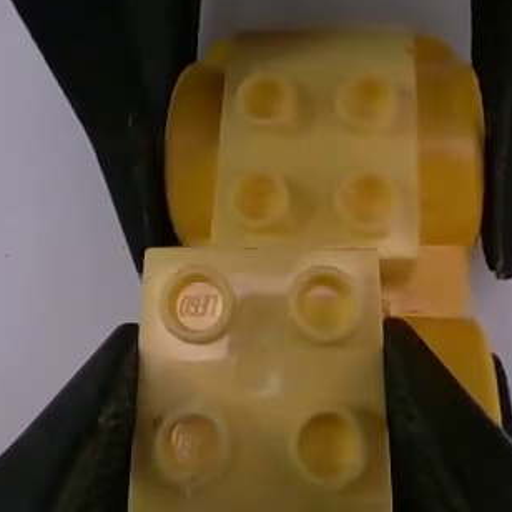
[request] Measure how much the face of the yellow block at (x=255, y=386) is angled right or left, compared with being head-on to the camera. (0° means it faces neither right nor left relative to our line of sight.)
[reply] left by 5 degrees
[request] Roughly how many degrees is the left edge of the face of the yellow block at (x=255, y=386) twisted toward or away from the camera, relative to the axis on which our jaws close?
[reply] away by 4 degrees
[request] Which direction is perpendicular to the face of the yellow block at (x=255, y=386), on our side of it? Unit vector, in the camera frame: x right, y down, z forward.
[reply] x=-0.08, y=-0.16, z=-0.98
